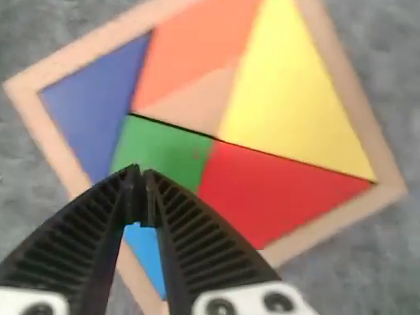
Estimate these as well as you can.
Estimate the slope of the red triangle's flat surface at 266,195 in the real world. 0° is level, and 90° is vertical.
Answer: 3 degrees
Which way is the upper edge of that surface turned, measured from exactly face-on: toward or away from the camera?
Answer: Toward the camera
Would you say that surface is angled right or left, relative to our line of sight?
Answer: Right
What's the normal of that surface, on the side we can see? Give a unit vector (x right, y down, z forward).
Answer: x=0.15, y=0.23, z=-0.96
